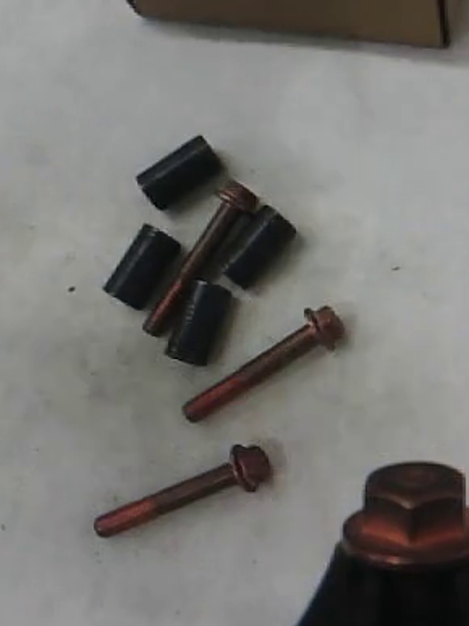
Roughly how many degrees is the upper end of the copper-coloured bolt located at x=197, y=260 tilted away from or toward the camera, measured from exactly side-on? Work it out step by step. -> Ends: upper x=246, y=188; lower x=148, y=333
Axis, lower to upper (right, down, forward): (0.55, -0.84, -0.06)
Result: 2° toward the camera
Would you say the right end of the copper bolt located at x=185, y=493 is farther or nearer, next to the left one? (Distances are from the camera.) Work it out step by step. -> Ends: right x=267, y=457; left x=95, y=531
Axis, left to right (right, down, forward): (0.87, -0.41, -0.29)
Result: nearer
